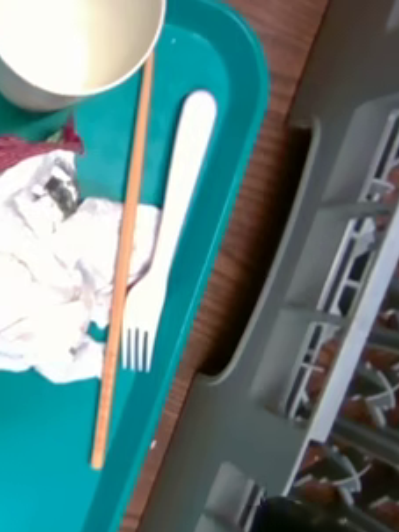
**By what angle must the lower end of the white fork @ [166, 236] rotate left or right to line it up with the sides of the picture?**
turn it right by 16 degrees

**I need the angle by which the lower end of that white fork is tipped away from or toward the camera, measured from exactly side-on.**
toward by 5 degrees

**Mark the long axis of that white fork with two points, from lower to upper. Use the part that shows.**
[128, 368] and [208, 91]

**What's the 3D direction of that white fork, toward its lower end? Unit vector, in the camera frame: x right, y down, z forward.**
(-0.26, 0.96, -0.06)

